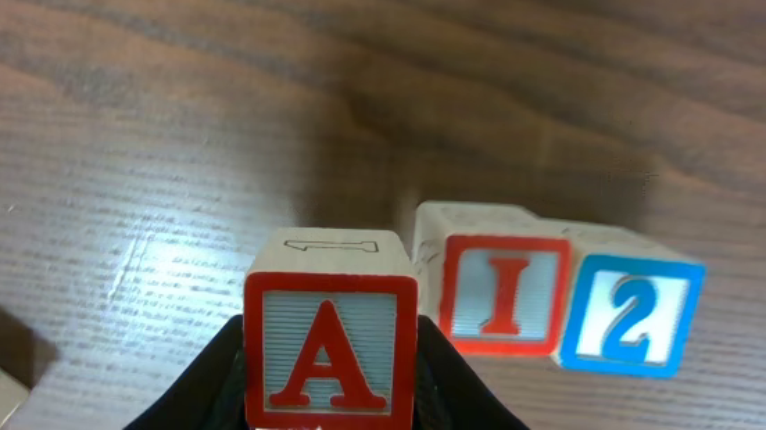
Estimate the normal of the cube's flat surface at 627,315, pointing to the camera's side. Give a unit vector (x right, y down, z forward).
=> (0.13, 0.24, -0.96)
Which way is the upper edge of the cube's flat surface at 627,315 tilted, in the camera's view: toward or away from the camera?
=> Toward
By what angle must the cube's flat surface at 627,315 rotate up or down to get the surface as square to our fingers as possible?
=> Turn it down by 17°
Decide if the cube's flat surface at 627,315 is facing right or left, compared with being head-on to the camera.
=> Right
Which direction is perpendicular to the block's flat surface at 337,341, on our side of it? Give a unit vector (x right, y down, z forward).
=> (0.12, 0.15, -0.98)
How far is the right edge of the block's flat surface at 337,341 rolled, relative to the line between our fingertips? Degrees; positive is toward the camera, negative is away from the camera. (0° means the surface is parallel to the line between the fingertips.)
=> 1
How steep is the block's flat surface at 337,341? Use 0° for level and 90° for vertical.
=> 6°
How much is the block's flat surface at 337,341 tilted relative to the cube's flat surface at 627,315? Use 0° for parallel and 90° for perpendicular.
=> 5°
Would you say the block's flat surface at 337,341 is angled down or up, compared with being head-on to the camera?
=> Down
